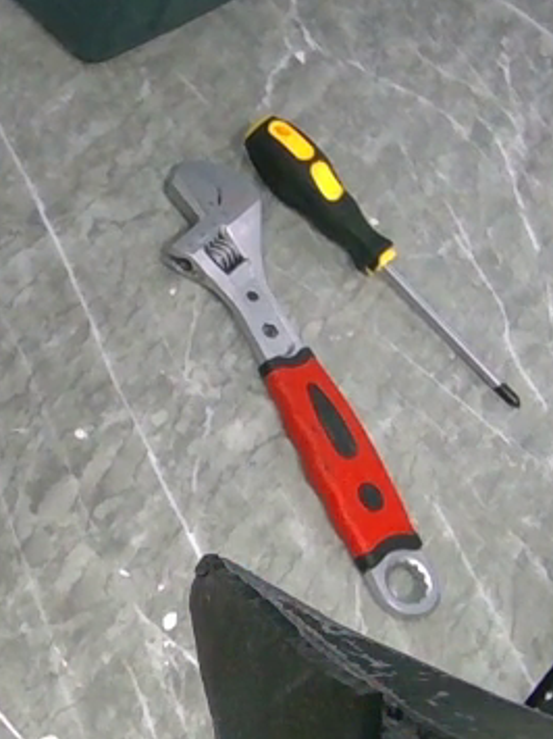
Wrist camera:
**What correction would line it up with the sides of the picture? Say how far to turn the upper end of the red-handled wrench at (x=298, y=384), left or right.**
turn it 28 deg right

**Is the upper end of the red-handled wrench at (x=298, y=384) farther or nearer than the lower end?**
farther

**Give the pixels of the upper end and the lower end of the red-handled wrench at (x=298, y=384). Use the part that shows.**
(x=180, y=163) and (x=419, y=615)

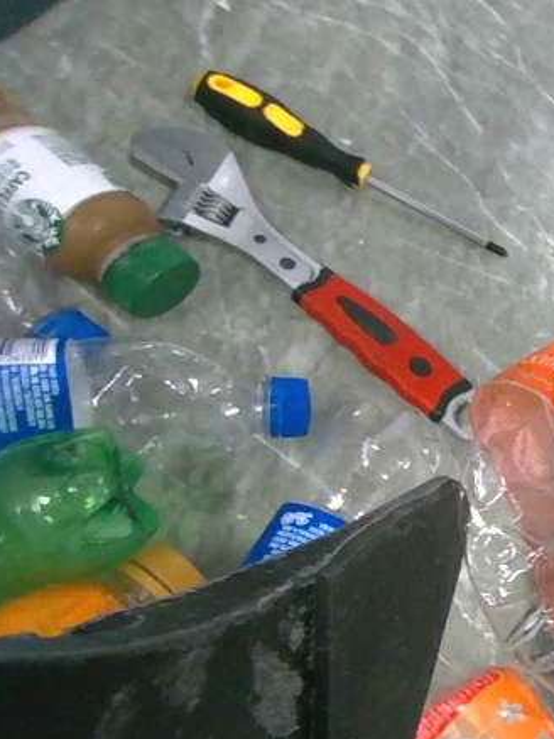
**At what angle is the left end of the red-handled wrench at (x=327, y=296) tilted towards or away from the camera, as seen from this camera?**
20 deg away

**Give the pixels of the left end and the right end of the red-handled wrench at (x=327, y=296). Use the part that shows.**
(x=133, y=136) and (x=482, y=424)

